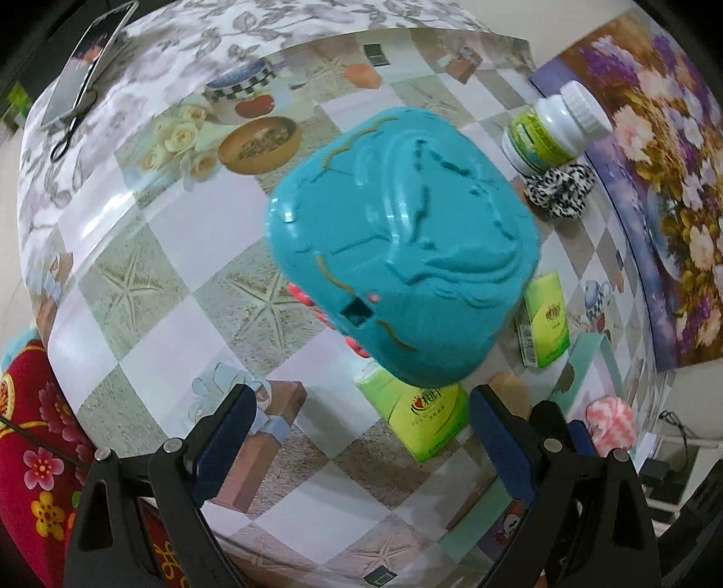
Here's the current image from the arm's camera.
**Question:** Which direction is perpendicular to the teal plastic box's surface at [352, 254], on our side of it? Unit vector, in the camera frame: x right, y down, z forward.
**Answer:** (0.21, -0.06, -0.97)

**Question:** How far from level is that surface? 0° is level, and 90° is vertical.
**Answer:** 4°

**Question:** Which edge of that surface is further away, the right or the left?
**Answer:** The right edge

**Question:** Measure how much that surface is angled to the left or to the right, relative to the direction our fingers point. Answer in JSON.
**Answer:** {"direction": "right", "degrees": 12}

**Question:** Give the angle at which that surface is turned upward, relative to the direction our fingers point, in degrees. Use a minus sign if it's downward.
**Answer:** 16

